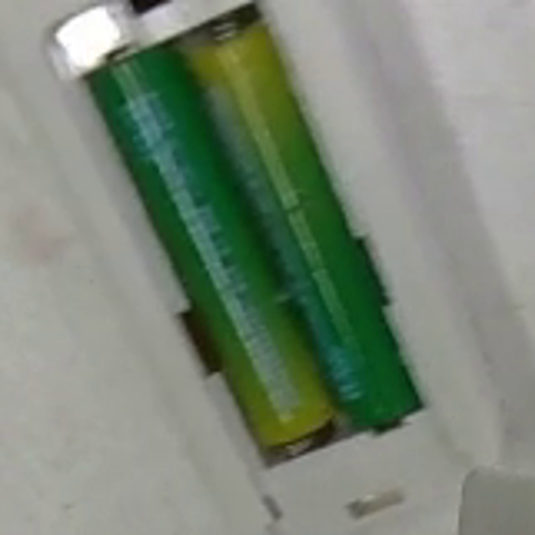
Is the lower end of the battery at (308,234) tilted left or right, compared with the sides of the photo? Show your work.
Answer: Ends: lower (390,425); upper (217,18)
Result: right
